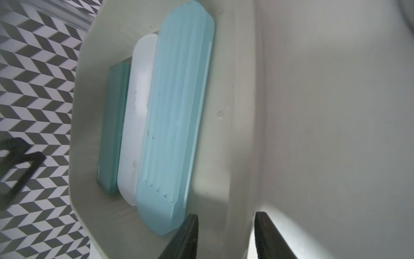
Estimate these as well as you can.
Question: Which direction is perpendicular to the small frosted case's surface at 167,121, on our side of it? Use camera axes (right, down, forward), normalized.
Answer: [-0.55, -0.03, -0.83]

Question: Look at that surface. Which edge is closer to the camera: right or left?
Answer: Right.

